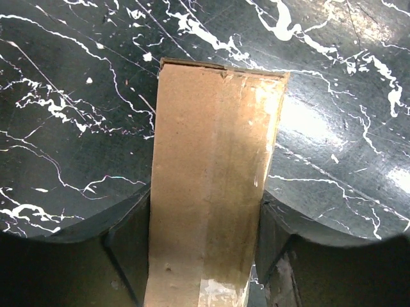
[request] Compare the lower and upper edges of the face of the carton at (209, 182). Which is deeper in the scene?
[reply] lower
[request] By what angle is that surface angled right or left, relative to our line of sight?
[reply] left by 3°
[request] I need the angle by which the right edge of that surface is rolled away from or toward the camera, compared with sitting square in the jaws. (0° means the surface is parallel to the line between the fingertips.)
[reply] toward by 4°
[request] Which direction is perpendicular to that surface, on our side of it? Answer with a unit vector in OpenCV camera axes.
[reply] (-0.06, 0.18, -0.98)
